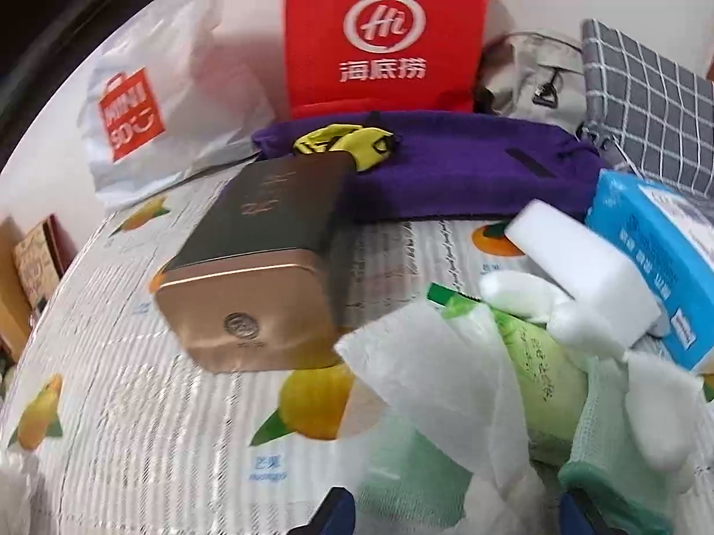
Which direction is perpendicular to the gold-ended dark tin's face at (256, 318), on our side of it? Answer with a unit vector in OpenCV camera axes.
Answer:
[-0.07, 0.60, -0.80]
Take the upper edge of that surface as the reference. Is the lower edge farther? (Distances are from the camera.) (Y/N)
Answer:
Y
